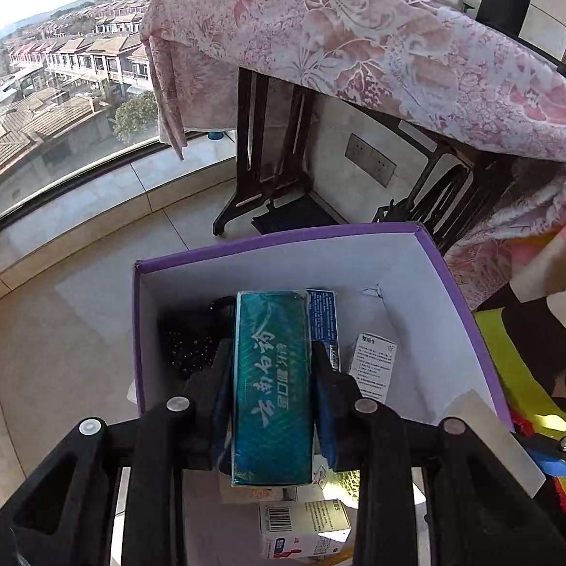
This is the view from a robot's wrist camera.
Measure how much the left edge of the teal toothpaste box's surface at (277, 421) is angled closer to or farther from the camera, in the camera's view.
closer by 3°
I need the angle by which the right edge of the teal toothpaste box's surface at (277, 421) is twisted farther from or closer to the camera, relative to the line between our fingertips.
farther by 1°
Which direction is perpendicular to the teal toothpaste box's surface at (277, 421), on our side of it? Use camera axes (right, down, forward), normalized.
[0.07, -0.44, -0.89]
